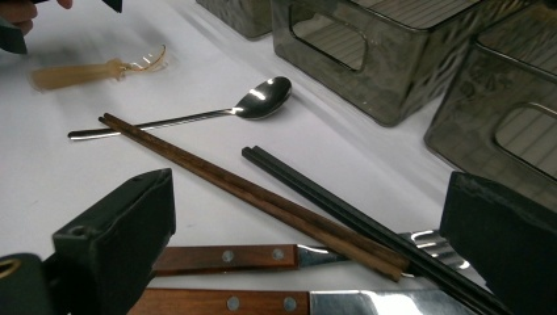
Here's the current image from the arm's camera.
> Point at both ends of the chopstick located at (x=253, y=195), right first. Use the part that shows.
(x=405, y=270) and (x=100, y=117)
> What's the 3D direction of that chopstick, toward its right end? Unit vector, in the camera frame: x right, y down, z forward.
[0.84, 0.35, -0.41]
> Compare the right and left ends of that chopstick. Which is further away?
Left
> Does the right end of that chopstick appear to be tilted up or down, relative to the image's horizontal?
Down
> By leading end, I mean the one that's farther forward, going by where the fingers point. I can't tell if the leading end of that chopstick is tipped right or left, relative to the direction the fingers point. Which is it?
Left
